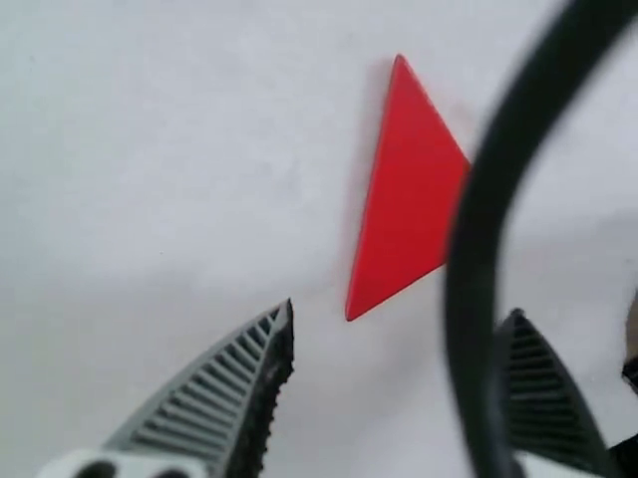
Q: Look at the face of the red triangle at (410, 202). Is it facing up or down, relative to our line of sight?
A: down
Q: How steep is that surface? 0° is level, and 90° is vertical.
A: 2 degrees
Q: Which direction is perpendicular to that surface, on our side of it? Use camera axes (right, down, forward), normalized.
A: (0.03, 0.42, -0.91)
